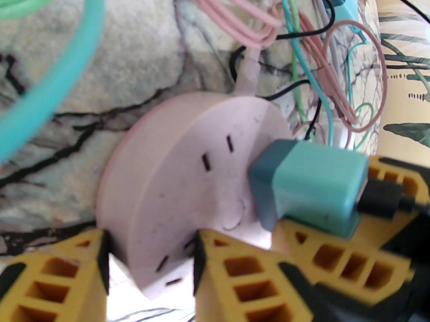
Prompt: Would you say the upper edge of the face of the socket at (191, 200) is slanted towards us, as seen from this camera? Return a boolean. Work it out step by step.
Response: Normal (right, down, forward): (0.68, 0.25, -0.69)
Result: true

